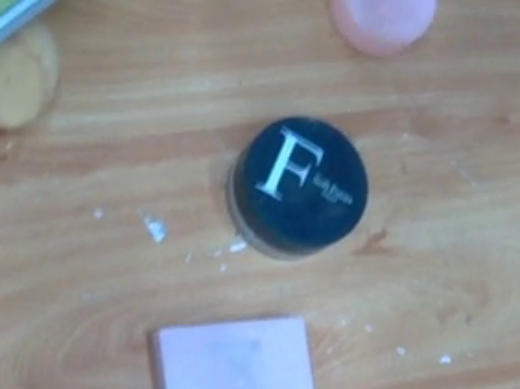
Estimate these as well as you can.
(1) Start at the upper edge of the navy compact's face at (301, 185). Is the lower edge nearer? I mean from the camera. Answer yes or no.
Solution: yes
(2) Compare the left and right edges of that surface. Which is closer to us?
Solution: left
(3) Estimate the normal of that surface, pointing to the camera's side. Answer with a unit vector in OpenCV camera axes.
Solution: [0.37, -0.30, -0.88]
